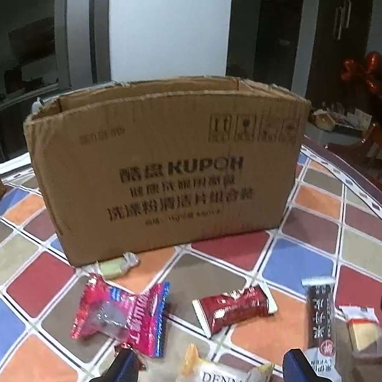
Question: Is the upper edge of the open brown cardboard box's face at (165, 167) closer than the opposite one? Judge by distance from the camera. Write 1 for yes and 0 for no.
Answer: 1

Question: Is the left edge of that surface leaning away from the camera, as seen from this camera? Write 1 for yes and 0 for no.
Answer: 0

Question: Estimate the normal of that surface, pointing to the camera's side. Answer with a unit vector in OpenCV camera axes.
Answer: (0.26, 0.51, -0.82)

